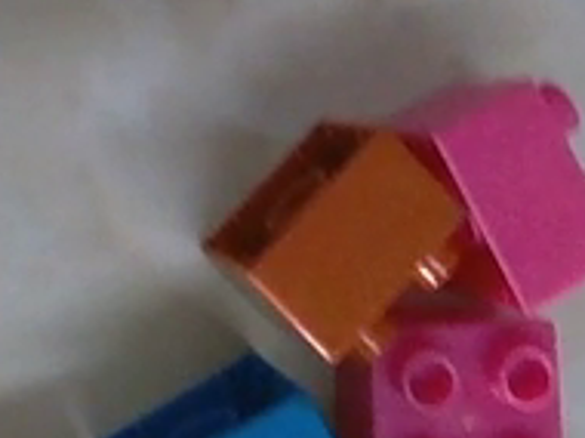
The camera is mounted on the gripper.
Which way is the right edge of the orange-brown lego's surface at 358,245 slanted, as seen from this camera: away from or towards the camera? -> Away.
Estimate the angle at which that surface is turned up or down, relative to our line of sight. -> 6° down.
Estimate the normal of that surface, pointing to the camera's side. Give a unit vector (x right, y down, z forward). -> [0.27, 0.08, -0.96]
